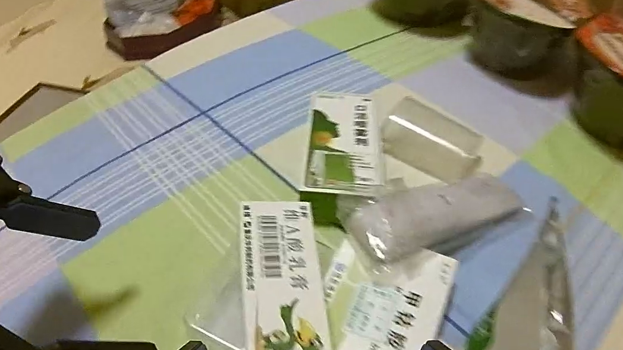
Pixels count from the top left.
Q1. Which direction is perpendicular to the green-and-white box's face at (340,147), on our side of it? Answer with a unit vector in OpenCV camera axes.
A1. (0.03, -0.70, -0.71)

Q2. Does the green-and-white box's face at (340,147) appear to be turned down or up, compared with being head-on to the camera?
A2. Up.

